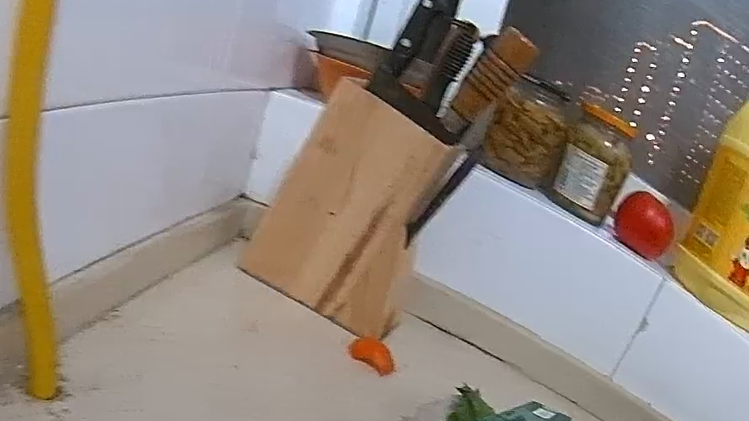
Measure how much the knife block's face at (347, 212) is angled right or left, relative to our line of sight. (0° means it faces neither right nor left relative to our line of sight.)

Left by 22°.

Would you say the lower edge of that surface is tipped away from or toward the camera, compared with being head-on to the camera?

Away from the camera.

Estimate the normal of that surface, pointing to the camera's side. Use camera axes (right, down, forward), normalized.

[-0.33, 0.13, -0.93]

